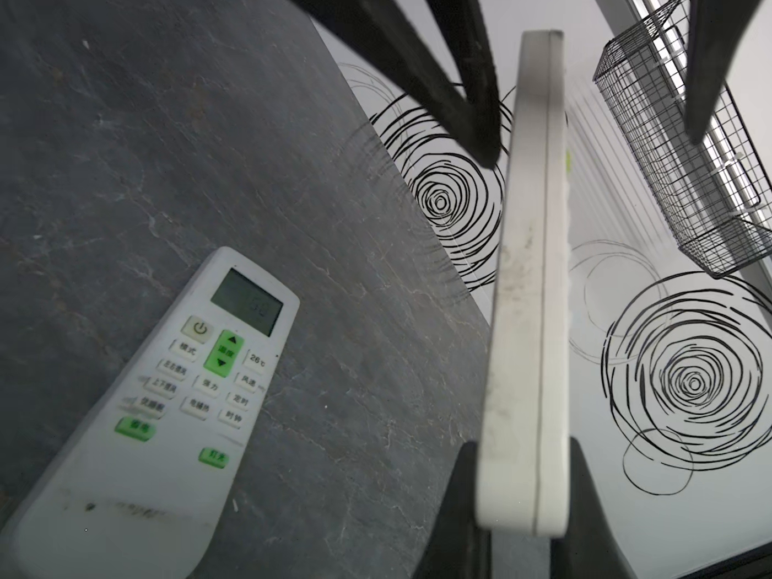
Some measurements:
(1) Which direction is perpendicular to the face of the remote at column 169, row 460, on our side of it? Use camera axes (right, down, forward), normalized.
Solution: (0.74, -0.46, -0.49)
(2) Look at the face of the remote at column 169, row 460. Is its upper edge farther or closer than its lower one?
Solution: farther
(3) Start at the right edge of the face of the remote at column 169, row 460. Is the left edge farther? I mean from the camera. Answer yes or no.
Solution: no
